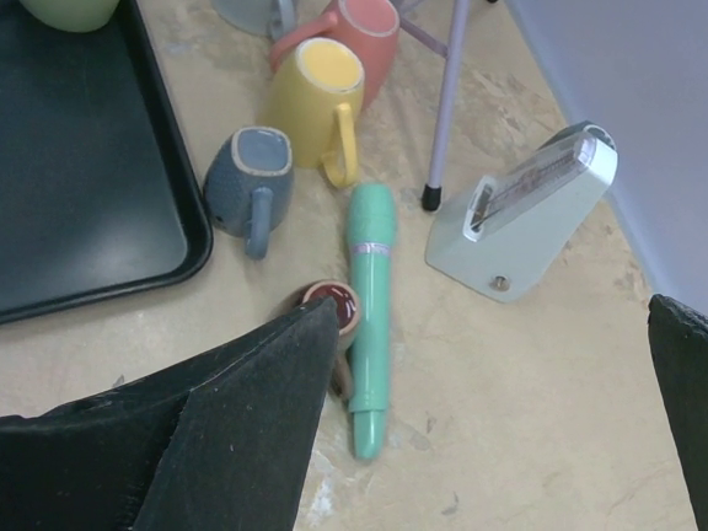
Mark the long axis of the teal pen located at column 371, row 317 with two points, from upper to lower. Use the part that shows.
column 373, row 183 and column 370, row 459
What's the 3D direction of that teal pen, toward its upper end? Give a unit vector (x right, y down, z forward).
[0.02, -0.96, 0.29]
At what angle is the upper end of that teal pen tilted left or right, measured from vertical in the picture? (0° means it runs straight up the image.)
right by 1 degree
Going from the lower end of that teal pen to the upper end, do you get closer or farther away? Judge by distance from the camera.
farther away
